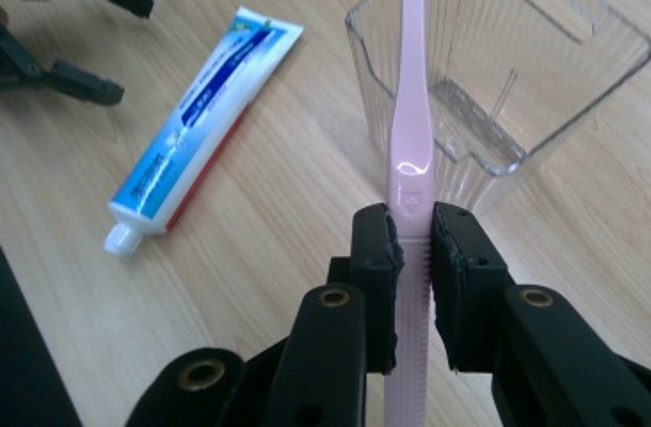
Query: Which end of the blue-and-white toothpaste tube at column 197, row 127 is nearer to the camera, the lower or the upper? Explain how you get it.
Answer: Ends: lower column 114, row 253; upper column 278, row 7
Axis, upper to lower (right, down, forward): (-0.39, 0.86, -0.32)
Result: lower
